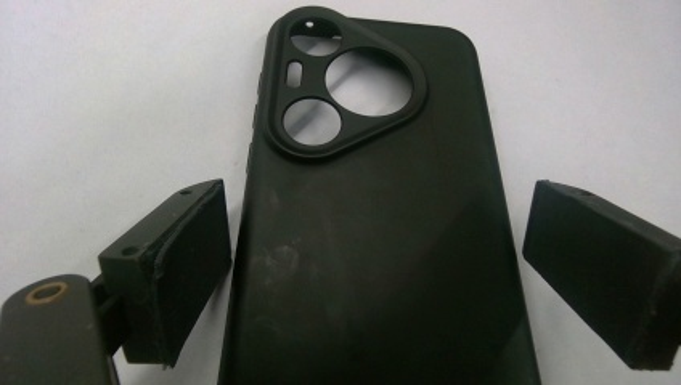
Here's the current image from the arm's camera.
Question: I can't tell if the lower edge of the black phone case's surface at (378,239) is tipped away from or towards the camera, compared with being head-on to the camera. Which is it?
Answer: towards

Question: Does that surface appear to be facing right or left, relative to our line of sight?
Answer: right

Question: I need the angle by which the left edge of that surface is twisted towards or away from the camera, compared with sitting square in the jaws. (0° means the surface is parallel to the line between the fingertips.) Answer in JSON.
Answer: {"direction": "towards", "degrees": 5}

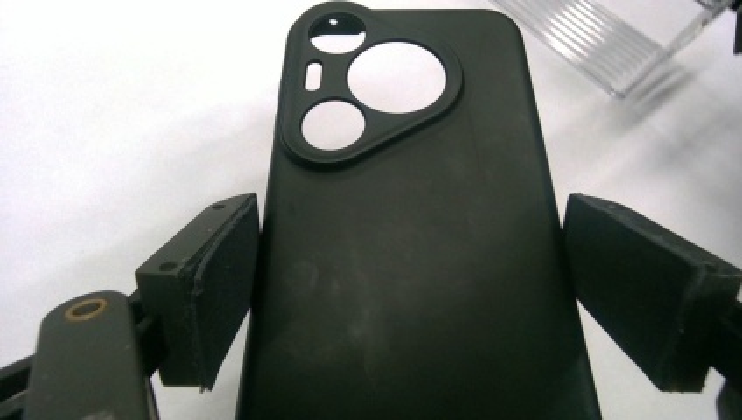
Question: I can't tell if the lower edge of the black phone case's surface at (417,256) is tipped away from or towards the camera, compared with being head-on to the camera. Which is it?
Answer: towards

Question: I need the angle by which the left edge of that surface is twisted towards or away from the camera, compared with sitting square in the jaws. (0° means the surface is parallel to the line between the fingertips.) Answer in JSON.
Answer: {"direction": "away", "degrees": 3}

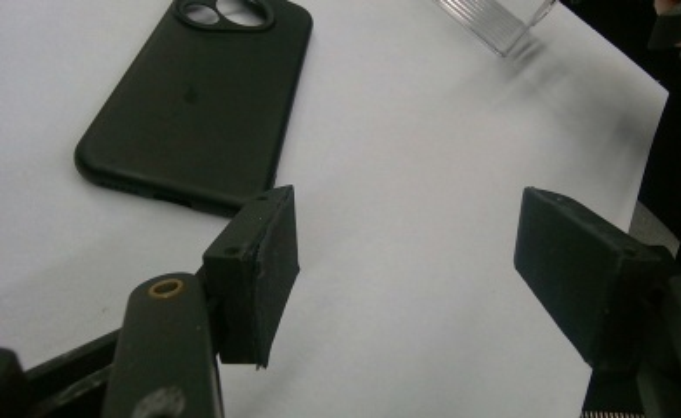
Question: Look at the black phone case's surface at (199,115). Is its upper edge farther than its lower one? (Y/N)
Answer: Y

